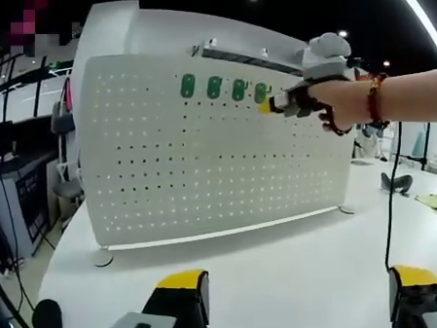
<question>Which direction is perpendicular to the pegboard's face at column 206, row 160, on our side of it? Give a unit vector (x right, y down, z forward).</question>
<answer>(0.29, 0.21, -0.93)</answer>
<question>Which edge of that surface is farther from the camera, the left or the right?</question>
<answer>the right edge</answer>
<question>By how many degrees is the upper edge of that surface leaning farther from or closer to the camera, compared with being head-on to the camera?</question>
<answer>12° closer to the camera</answer>
